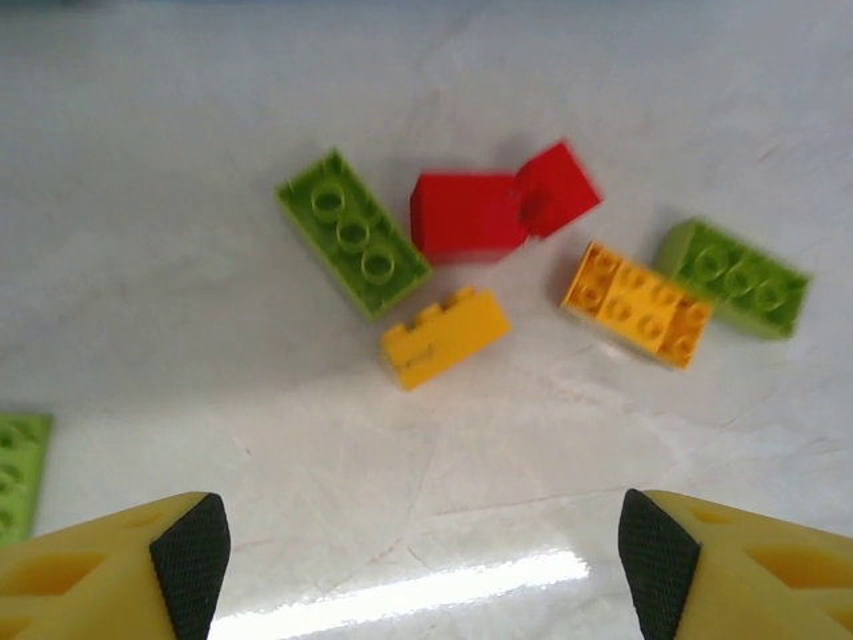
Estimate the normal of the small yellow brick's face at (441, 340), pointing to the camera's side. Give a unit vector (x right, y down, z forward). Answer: [0.18, -0.08, -0.98]
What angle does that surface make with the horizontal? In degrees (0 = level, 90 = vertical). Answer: 2°
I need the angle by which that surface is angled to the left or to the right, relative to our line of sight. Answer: to the right by 12°
